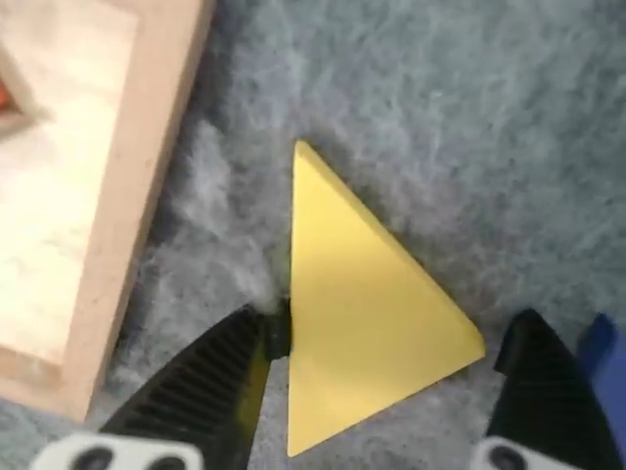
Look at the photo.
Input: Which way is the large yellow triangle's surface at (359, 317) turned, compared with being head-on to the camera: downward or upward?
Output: downward
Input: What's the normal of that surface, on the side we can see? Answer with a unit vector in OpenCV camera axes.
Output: x=-0.09, y=0.47, z=-0.88
